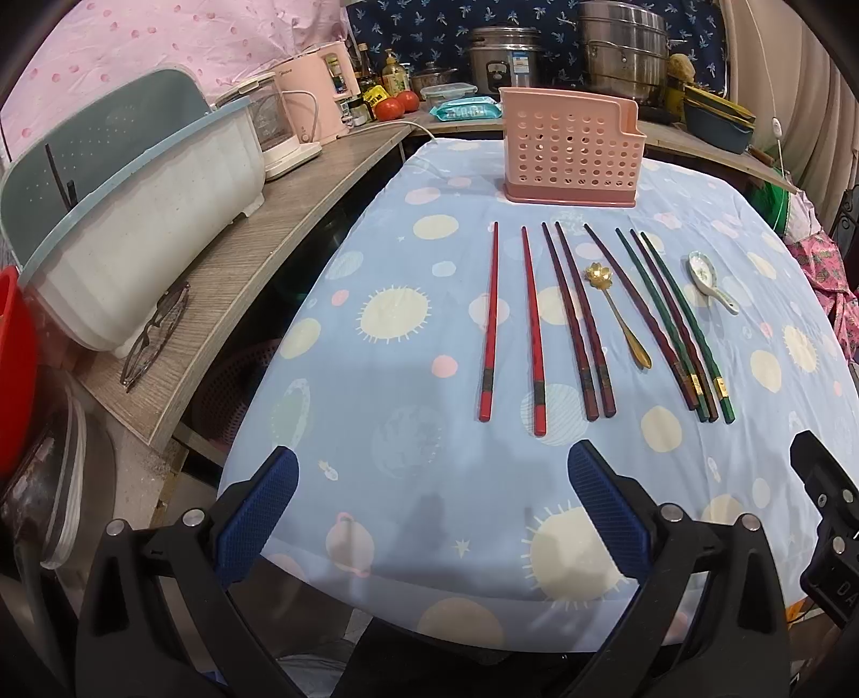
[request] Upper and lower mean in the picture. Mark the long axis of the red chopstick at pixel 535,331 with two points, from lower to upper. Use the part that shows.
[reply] 540,436 and 523,226
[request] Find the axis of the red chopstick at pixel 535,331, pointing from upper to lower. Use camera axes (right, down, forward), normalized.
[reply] x=-0.14, y=0.80, z=-0.59
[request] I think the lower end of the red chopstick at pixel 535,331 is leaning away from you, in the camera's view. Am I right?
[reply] No
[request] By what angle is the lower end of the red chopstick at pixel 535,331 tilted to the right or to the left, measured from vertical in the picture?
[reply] 5 degrees to the right
